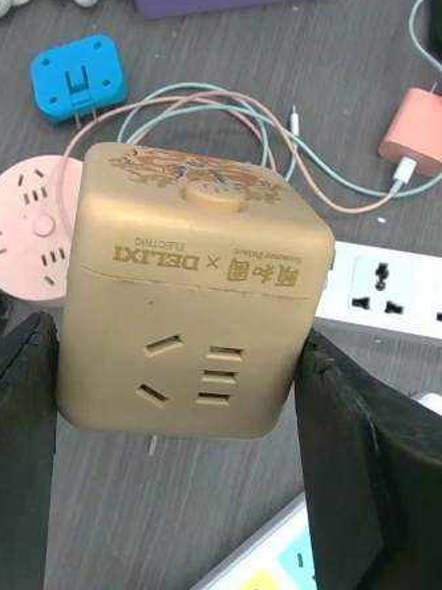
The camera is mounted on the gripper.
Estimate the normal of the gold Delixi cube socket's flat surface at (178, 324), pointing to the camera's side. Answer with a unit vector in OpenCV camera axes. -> (0.17, 0.48, -0.86)
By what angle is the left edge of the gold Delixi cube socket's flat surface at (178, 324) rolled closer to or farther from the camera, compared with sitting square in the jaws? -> Closer to the camera by 7 degrees.
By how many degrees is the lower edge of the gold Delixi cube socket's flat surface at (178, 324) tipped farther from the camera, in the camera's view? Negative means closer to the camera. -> 32
